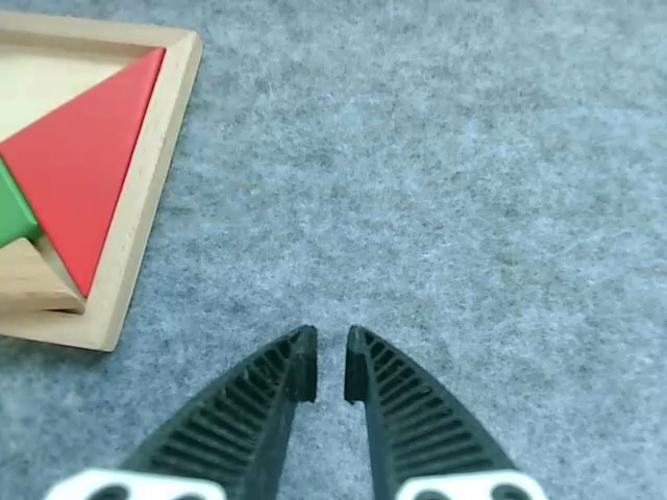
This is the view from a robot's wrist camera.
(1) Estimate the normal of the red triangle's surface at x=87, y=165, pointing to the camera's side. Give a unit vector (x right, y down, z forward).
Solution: x=-0.04, y=-0.29, z=-0.96
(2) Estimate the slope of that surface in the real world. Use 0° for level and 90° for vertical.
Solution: 1 deg.
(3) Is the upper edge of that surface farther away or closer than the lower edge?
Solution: Farther away.
